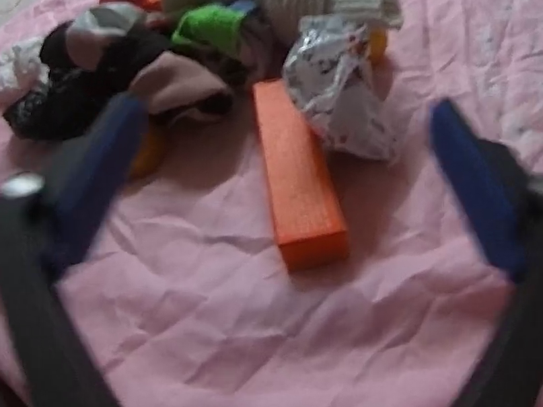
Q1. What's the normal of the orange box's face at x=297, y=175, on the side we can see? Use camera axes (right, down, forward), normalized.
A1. (-0.18, -0.54, -0.82)

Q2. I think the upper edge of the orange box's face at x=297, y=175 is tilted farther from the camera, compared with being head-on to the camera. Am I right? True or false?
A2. true

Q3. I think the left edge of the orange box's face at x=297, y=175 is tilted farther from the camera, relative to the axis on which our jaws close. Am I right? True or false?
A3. true

